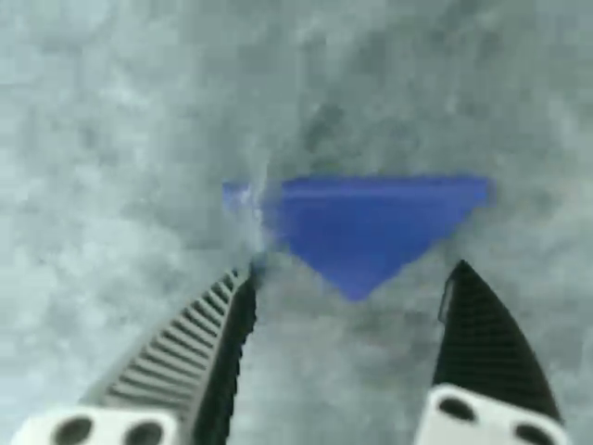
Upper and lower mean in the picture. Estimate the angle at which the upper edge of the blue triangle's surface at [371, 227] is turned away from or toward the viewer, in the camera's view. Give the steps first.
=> Normal (right, down, forward): [-0.02, 0.51, -0.86]
Result: toward by 32 deg
